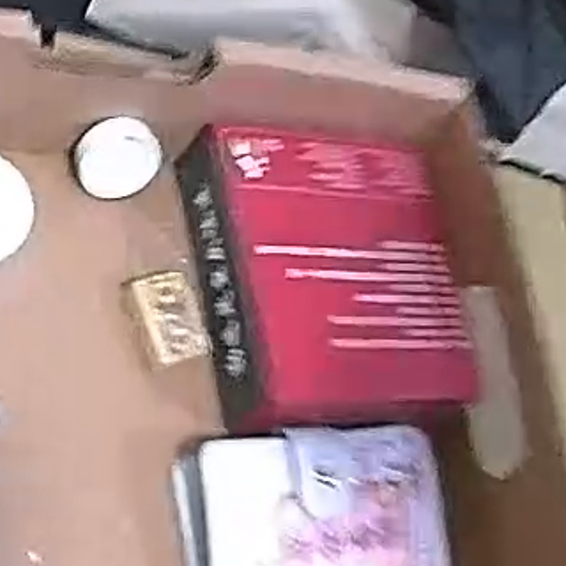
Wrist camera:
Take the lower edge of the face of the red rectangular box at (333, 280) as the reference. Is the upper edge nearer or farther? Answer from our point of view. farther
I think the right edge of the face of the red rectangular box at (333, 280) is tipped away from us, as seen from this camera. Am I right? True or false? true
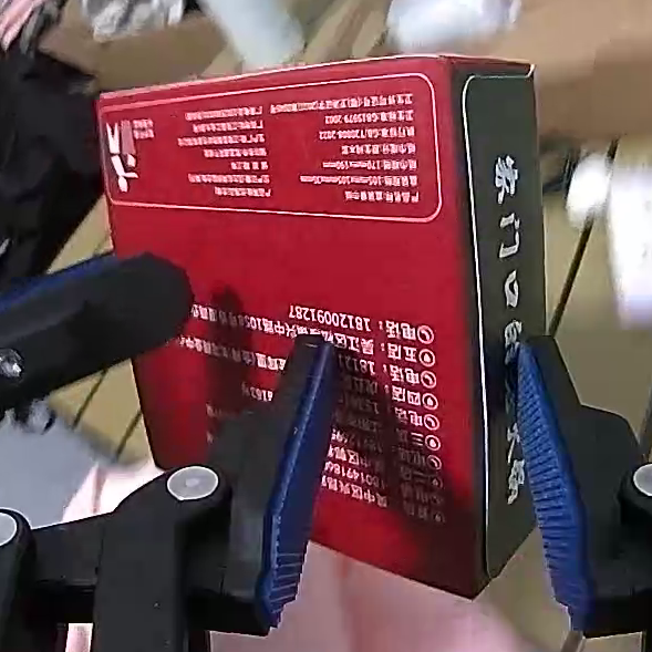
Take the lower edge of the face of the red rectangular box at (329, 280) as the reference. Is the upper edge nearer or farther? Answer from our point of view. nearer
